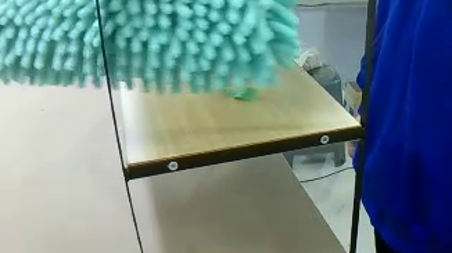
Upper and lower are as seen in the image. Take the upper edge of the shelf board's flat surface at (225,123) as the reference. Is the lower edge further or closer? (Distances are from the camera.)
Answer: Closer
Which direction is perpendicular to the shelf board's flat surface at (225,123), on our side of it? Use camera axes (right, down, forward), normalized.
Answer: [-0.06, -0.89, -0.46]
